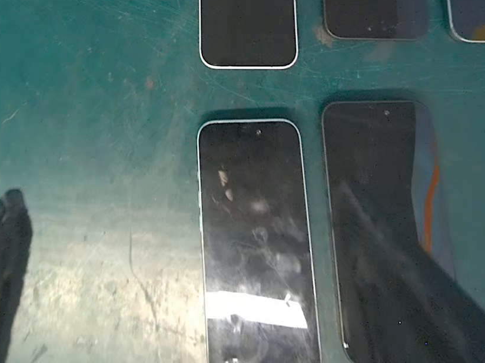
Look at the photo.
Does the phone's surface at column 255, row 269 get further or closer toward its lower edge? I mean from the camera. Further
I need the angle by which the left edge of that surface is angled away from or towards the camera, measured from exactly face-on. Towards the camera by 3 degrees
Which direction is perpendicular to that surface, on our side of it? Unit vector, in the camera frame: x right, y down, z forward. (0.03, 0.21, -0.98)
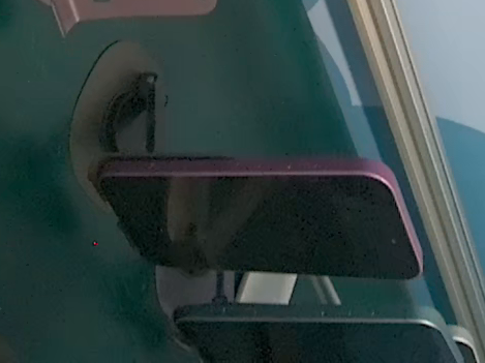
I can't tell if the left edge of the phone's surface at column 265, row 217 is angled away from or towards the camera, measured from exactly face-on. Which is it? Away from the camera
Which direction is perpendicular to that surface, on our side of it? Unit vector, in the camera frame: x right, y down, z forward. (-0.24, 0.80, -0.55)
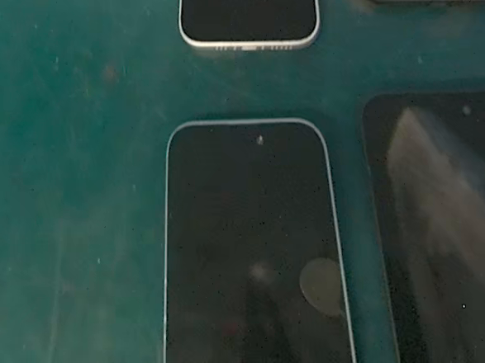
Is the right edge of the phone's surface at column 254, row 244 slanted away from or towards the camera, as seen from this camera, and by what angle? Towards the camera by 8 degrees
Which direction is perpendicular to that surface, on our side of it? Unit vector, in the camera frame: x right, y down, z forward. (-0.15, -0.13, -0.98)
